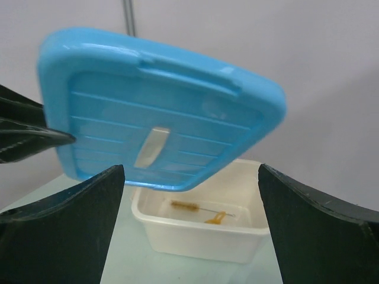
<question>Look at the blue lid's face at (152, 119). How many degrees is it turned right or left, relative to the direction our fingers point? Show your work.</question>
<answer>Normal (right, down, forward): [0.00, 0.88, -0.48]
Fingers: [0.01, -0.77, 0.64]
Result: 0 degrees</answer>
